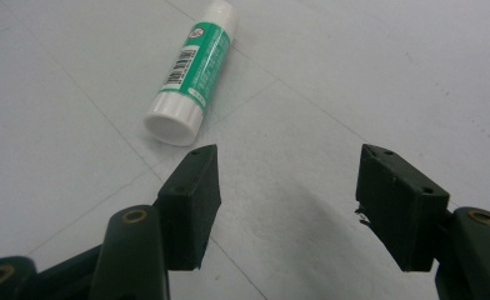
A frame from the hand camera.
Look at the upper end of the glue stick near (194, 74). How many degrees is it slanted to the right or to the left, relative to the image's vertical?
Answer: To the right by 23°.
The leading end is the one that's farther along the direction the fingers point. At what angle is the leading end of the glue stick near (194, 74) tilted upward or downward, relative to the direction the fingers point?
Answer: Upward by 42°.
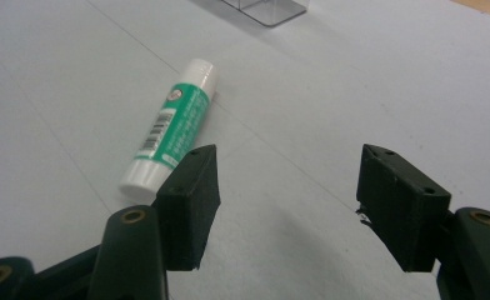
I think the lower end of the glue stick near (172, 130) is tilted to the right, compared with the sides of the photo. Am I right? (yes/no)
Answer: No.
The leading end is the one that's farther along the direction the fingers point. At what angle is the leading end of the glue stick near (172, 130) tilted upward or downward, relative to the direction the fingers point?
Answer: Upward by 35°.
